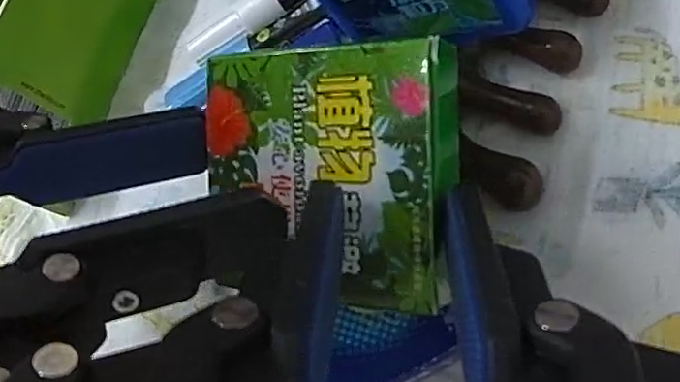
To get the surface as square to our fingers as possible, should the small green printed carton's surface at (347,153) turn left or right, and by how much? turn it 23 degrees right
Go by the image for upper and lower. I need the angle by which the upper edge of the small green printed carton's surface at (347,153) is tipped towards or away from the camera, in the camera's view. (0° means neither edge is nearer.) 4 degrees towards the camera
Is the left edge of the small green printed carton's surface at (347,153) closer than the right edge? no
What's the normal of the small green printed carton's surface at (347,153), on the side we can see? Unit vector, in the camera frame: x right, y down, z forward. [-0.46, 0.12, -0.88]
